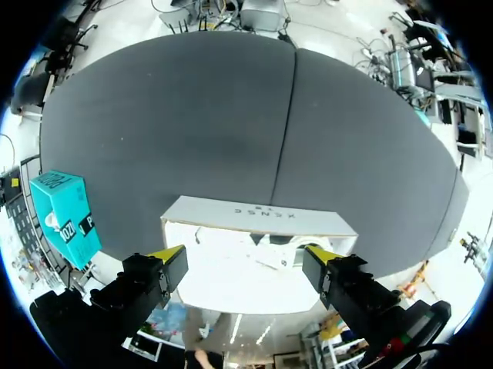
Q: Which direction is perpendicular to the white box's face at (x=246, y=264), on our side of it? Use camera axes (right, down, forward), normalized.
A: x=0.00, y=0.29, z=-0.96
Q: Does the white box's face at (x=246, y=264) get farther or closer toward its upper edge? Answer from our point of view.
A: Closer.
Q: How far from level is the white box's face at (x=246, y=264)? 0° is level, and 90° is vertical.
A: 0°.
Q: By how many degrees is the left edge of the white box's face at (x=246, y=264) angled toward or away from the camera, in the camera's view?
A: 0°.
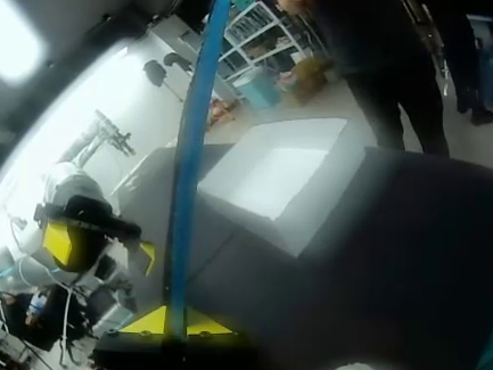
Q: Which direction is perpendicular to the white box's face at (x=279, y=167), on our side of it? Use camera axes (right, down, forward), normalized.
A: x=-0.58, y=-0.66, z=-0.47
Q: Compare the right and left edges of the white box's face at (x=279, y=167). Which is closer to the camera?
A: The right edge.
